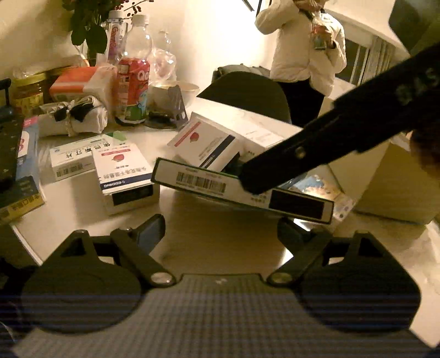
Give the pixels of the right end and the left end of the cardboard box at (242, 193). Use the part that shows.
(332, 214) and (153, 169)
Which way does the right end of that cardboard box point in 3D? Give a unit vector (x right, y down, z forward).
[0.97, 0.25, -0.05]
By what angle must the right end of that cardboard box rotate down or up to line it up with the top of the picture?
turn it up by 14 degrees
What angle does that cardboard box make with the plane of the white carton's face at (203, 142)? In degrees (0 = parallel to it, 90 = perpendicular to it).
21 degrees
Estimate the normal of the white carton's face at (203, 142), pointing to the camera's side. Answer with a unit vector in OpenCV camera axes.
[-0.30, -0.45, -0.84]
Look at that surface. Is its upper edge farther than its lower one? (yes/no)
yes
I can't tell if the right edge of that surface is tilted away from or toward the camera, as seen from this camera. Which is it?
toward
